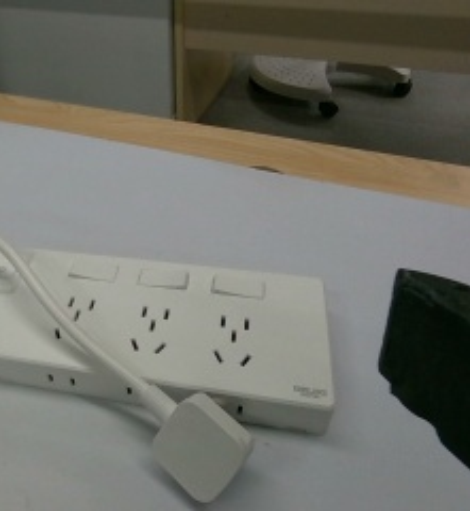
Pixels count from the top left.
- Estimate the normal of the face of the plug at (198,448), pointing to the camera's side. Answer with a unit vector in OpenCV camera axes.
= x=-0.31, y=0.03, z=-0.95
